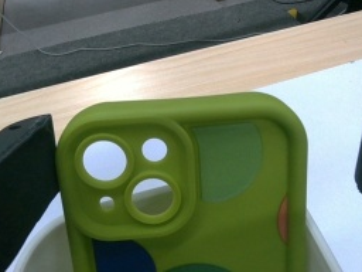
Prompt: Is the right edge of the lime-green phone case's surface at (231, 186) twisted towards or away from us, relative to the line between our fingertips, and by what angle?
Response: Away by 4 degrees

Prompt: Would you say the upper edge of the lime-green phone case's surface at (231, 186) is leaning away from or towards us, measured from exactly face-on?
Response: Towards

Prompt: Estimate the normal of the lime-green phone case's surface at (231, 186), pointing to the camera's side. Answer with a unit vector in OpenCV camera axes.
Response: [0.06, 0.29, -0.95]

